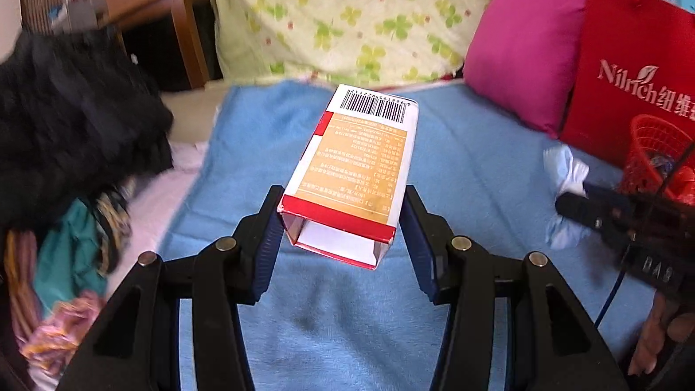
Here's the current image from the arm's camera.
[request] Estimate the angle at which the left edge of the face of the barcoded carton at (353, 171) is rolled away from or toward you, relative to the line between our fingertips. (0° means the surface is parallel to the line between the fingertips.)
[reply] 1 deg toward
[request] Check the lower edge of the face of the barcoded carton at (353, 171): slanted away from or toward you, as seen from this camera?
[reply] Toward
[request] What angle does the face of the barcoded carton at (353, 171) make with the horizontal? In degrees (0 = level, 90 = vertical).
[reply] 22 deg
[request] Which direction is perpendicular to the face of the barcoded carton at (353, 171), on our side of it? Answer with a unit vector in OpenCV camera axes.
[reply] (0.06, -0.47, -0.88)
